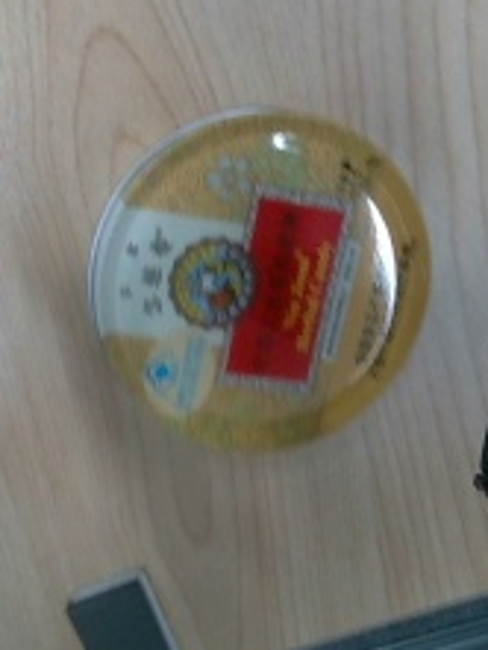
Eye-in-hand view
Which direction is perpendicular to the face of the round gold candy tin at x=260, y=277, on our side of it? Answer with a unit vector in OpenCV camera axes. x=0.26, y=0.24, z=-0.93
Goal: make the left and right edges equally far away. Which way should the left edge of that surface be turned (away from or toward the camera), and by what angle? Turn it 17° away from the camera.
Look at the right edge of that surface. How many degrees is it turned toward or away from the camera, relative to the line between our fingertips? 8° away.
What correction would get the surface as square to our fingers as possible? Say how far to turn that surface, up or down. Turn it 3° down.
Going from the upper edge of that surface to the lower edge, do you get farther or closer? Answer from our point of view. Farther.
